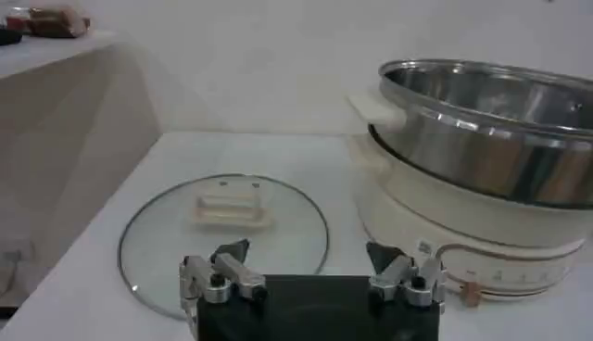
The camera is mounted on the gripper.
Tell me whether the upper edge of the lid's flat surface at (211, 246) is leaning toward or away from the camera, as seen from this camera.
away

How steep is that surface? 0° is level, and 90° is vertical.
2°

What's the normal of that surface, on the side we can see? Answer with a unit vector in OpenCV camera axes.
[0.07, -0.84, -0.54]

